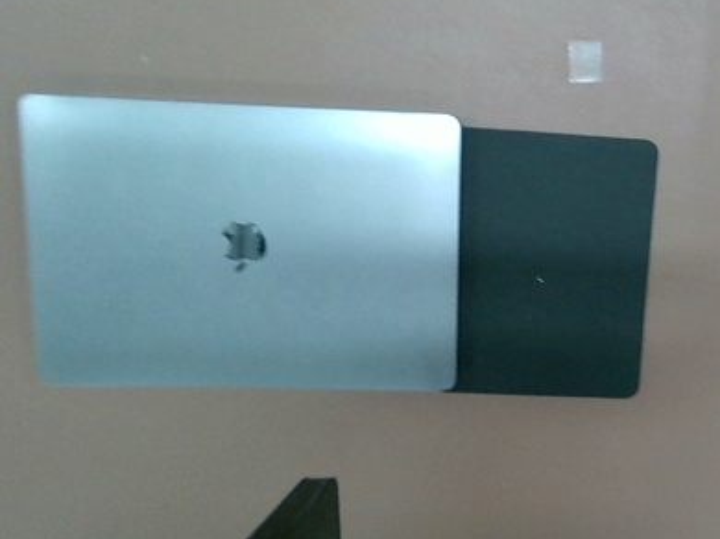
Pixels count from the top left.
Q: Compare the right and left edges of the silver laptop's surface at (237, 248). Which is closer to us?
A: right
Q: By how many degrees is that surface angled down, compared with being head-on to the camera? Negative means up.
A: 11
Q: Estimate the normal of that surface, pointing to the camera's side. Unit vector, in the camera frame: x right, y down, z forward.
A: (-0.23, 0.21, -0.95)
